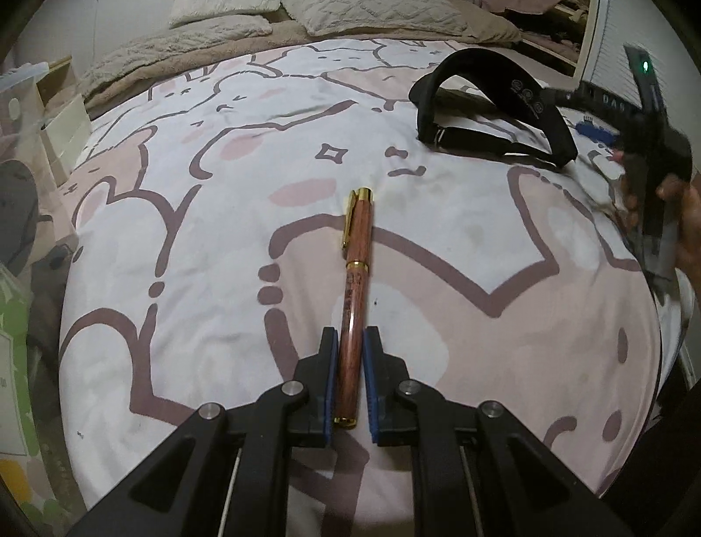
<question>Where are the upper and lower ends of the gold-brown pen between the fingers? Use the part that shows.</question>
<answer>x=360, y=187 and x=345, y=428</answer>
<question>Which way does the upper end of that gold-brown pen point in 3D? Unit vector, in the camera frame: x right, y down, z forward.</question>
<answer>[0.06, -0.83, 0.56]</answer>
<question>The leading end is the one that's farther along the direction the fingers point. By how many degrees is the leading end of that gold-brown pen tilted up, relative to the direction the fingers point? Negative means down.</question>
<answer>41</answer>
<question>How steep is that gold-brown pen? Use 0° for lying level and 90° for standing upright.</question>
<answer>0°</answer>
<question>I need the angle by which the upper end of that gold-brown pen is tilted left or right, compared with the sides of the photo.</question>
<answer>right by 4°</answer>
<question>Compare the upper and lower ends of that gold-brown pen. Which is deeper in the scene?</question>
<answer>upper</answer>
